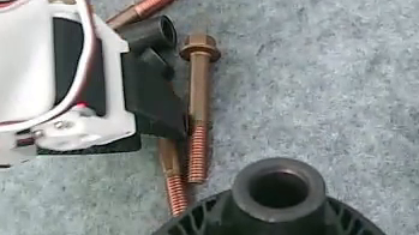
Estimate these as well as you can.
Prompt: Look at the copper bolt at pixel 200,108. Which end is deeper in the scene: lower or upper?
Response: Upper

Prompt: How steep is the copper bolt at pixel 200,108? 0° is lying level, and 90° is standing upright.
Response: 5 deg

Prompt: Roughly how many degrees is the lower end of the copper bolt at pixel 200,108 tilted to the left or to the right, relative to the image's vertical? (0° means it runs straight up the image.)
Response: Left by 1 deg

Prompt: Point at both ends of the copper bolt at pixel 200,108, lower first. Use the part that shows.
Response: 199,182 and 200,33

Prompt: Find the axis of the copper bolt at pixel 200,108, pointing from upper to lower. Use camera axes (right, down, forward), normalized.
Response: [0.00, 0.95, -0.31]

